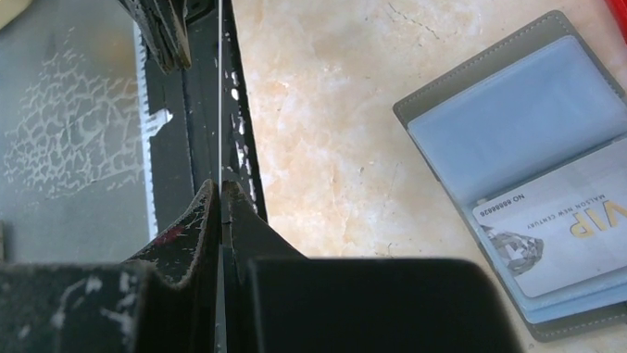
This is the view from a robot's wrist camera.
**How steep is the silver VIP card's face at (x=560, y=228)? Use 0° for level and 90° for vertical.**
9 deg

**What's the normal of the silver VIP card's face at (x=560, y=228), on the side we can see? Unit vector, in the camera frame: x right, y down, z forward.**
[-0.48, -0.20, -0.86]

